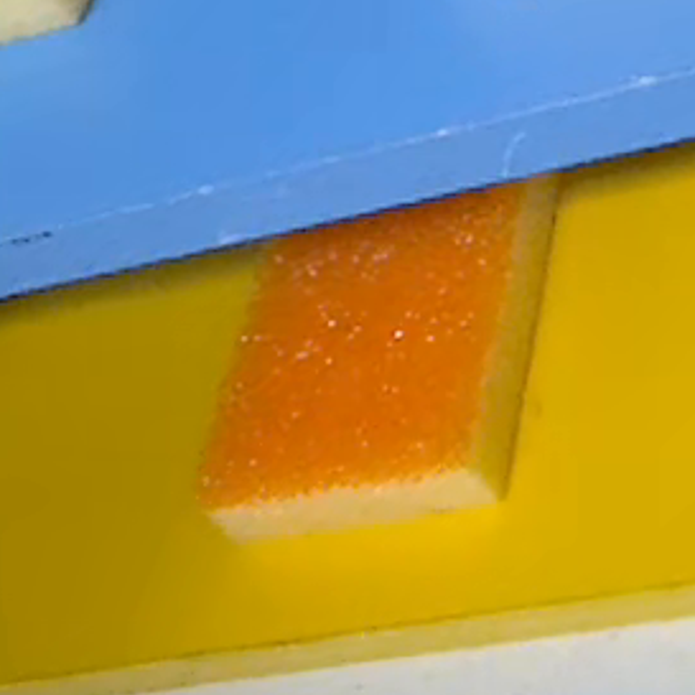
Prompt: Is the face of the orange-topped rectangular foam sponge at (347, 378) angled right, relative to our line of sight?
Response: no

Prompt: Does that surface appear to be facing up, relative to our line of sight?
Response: yes

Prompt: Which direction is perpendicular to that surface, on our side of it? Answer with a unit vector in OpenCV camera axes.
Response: (-0.55, -0.49, -0.68)

